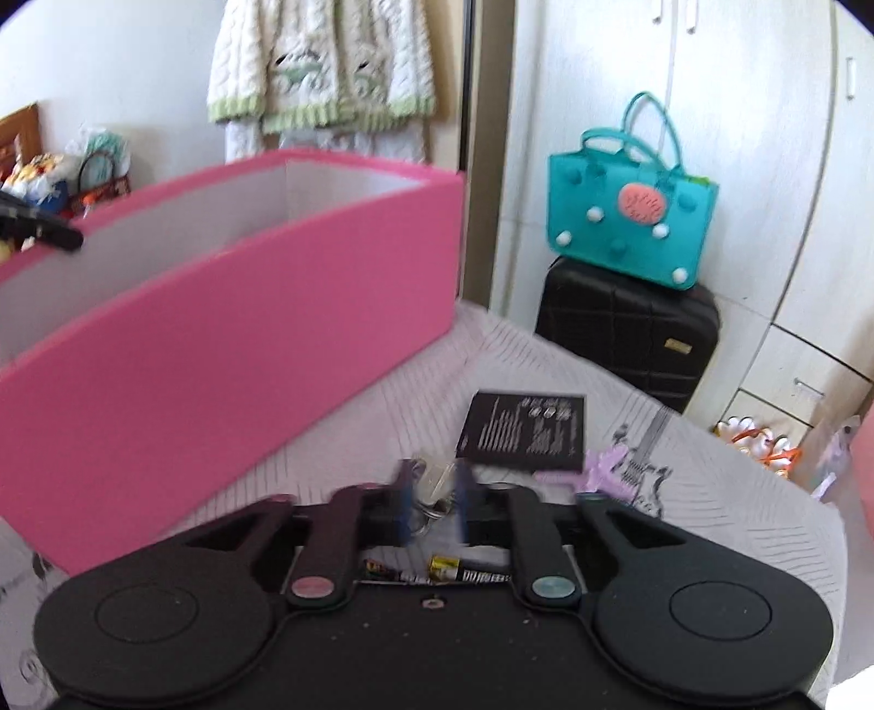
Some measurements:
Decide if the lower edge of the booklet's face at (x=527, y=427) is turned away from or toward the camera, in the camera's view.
Toward.
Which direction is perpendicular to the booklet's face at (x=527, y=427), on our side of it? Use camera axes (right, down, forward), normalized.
[-0.12, -0.79, -0.61]
